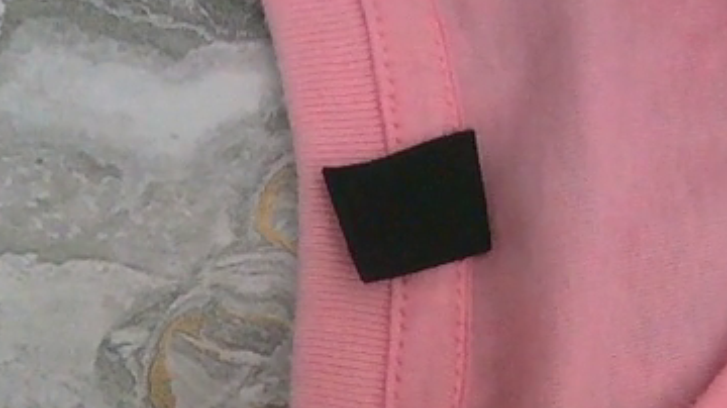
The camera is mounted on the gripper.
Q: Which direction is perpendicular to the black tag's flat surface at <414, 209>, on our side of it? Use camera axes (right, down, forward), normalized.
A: (0.15, -0.26, -0.96)
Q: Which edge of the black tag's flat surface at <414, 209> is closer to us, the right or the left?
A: The left edge
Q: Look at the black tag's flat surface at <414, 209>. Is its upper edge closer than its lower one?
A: No
